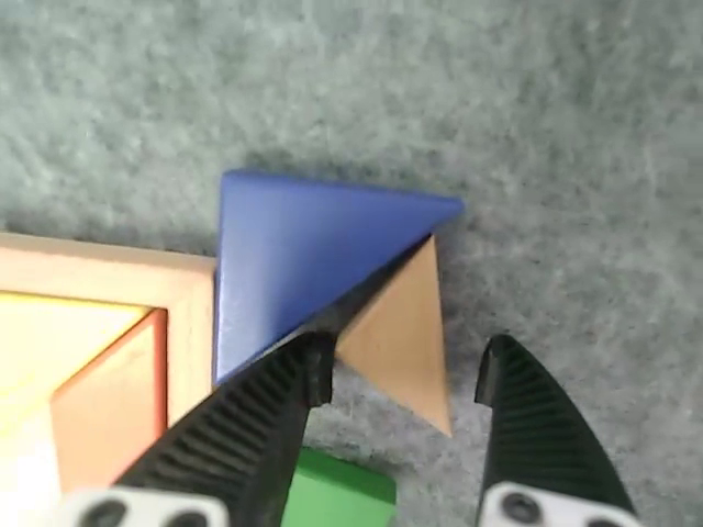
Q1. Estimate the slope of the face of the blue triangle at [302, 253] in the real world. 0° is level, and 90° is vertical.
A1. 5°.

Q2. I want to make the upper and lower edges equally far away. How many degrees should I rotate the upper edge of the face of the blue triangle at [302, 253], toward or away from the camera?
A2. Turn it 16° away from the camera.

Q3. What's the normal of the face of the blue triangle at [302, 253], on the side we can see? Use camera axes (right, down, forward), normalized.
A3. [-0.01, 0.29, -0.96]

